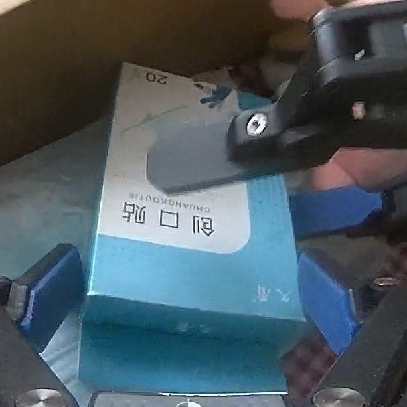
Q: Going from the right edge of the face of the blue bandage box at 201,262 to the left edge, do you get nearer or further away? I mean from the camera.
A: Nearer
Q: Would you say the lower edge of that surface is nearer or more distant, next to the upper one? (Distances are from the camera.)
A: Nearer
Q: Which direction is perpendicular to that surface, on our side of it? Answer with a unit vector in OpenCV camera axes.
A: (0.27, -0.56, -0.79)
